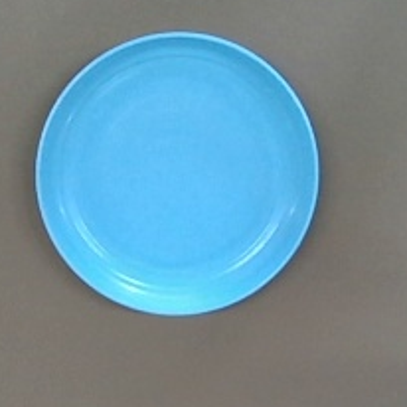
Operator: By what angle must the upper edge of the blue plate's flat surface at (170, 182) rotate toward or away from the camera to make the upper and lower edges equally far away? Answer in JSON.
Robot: {"turn": "away", "degrees": 7}
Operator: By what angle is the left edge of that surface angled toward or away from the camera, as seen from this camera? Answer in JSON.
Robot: {"direction": "none", "degrees": 0}
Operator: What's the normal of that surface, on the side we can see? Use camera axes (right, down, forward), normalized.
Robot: (0.05, 0.15, -0.99)
